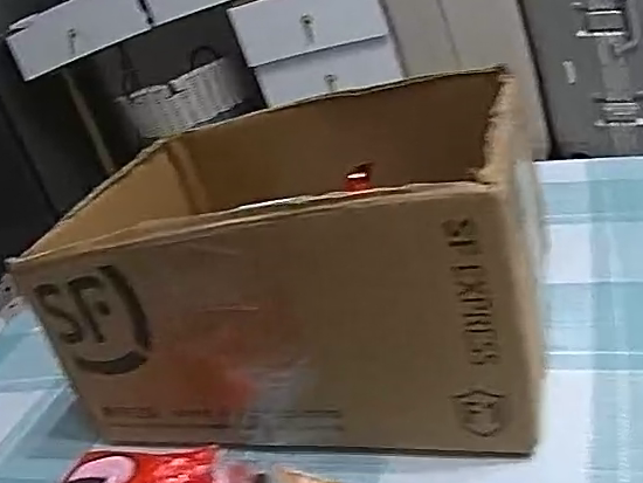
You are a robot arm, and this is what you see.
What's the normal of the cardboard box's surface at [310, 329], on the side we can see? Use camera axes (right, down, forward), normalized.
x=-0.32, y=0.44, z=-0.84
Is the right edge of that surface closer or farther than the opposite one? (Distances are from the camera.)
closer
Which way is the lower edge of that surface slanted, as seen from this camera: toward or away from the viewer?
away
